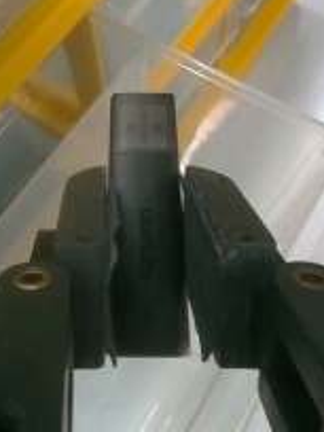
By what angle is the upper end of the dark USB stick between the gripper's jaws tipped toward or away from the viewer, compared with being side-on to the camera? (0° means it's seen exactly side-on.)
away by 16°
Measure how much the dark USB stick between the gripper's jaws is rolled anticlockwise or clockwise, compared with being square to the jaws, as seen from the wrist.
anticlockwise by 2°
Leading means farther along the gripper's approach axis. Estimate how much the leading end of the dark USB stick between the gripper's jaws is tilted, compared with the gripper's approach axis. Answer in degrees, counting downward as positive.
-53
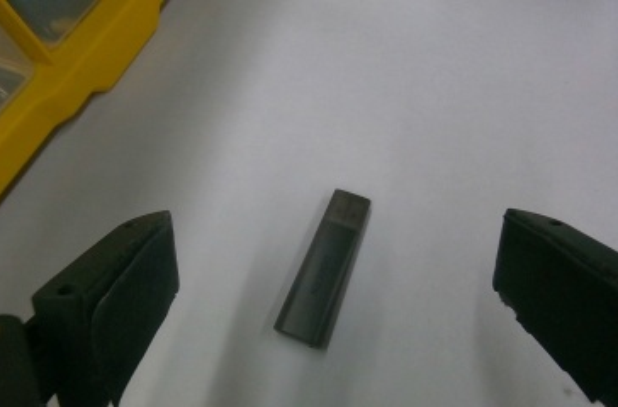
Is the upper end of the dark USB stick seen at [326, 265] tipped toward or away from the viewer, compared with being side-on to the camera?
away
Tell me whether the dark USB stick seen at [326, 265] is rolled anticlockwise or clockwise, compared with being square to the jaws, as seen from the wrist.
clockwise
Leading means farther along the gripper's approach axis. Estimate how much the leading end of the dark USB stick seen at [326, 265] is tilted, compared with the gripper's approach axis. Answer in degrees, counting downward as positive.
-48
